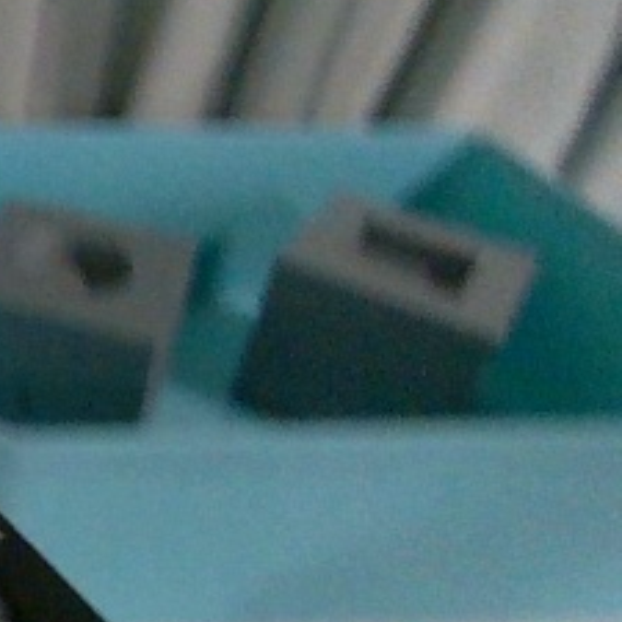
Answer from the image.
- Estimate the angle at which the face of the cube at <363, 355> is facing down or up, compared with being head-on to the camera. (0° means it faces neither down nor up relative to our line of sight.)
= 26° down
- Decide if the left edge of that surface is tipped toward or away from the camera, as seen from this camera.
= Away
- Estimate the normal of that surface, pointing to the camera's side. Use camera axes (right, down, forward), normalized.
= [-0.28, 0.40, -0.87]
